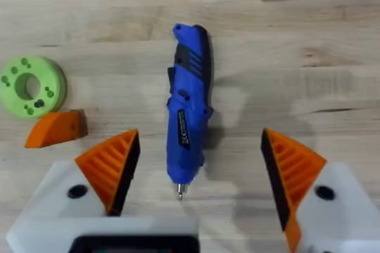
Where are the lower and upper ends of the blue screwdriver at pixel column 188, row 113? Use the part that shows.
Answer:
column 181, row 200 and column 195, row 25
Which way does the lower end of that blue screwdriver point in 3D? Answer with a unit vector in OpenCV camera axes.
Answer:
x=-0.08, y=1.00, z=0.03
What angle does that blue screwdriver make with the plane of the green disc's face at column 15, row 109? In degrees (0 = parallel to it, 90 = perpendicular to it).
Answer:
3 degrees
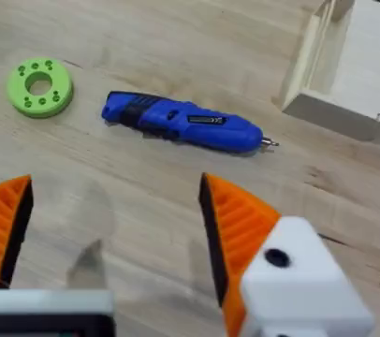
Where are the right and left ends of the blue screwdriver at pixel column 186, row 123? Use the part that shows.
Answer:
column 277, row 146 and column 104, row 103
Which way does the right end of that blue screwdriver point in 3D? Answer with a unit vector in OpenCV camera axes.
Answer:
x=0.96, y=0.26, z=0.09
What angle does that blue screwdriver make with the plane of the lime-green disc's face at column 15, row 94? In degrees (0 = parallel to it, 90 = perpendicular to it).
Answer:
3 degrees
